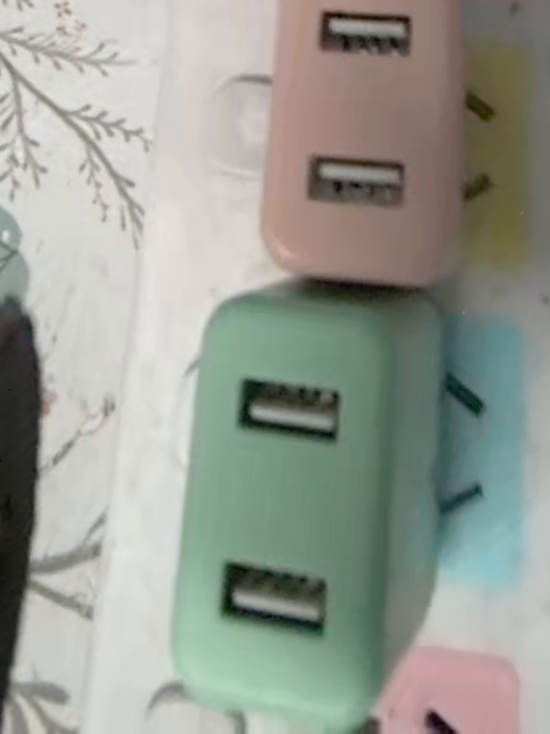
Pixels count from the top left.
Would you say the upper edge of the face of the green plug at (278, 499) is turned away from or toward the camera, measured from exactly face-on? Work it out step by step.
Normal (right, down, forward): x=-0.18, y=0.10, z=-0.98
Result: toward the camera

